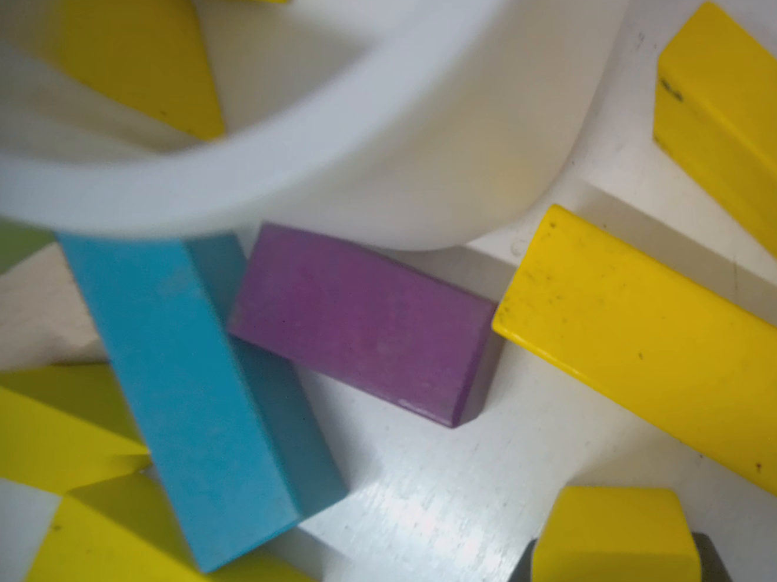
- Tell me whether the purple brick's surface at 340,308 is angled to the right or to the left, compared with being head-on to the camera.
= To the left
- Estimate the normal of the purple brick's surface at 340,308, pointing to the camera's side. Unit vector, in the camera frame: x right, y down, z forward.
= x=-0.42, y=0.00, z=-0.91
